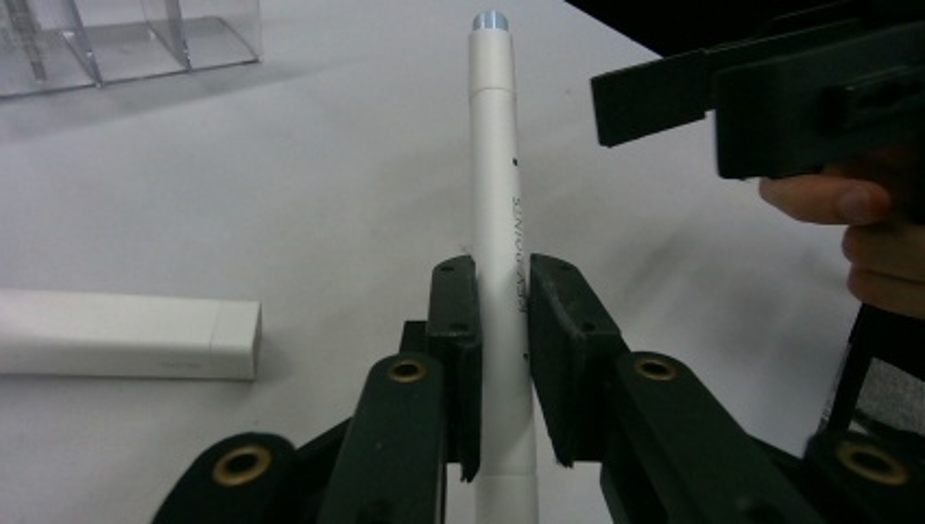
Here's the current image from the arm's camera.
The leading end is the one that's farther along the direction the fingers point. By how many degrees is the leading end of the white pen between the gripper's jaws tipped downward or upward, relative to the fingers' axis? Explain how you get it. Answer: Ends: upper <486, 11>; lower <514, 522>
Axis, lower to upper (right, down, forward): x=-0.03, y=-0.96, z=0.29
Fingers: x=0.00, y=-0.30, z=0.95
Result: Up by 56°
